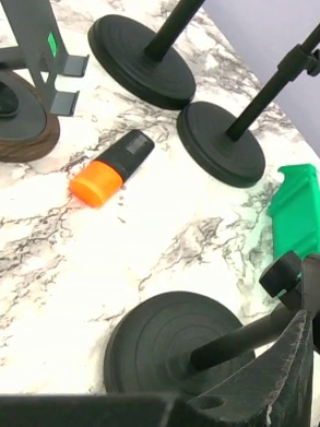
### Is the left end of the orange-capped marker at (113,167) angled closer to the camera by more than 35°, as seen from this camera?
yes

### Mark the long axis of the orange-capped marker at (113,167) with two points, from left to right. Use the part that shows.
(80,200) and (145,135)

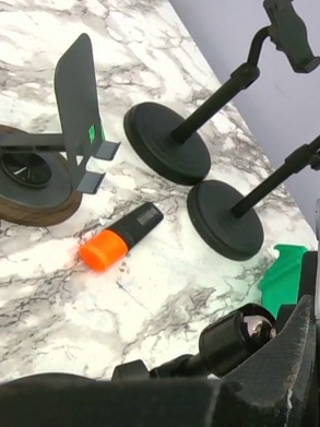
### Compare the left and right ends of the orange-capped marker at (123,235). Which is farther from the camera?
right

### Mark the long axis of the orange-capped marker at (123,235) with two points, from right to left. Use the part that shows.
(157,207) and (87,264)

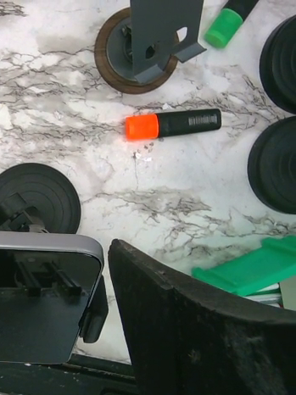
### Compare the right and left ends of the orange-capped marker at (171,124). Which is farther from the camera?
right

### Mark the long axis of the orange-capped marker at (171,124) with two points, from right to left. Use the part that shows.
(221,118) and (126,130)

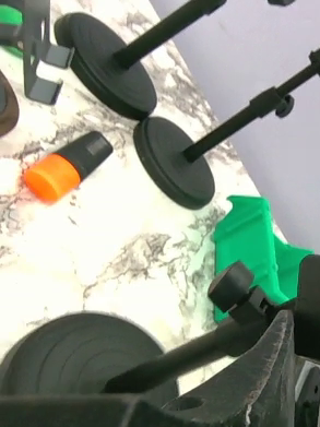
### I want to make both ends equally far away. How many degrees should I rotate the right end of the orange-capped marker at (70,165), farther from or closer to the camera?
turn it closer to the camera by 56°

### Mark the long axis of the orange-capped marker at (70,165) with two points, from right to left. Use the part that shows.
(105,138) and (33,193)

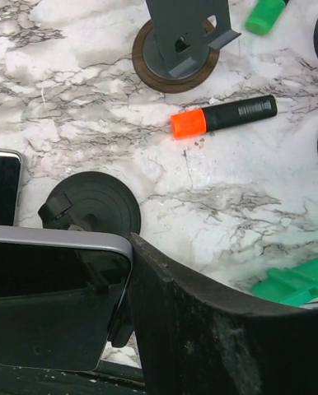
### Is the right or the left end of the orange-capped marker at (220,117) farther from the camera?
right

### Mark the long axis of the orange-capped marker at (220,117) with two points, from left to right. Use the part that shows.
(172,128) and (276,105)

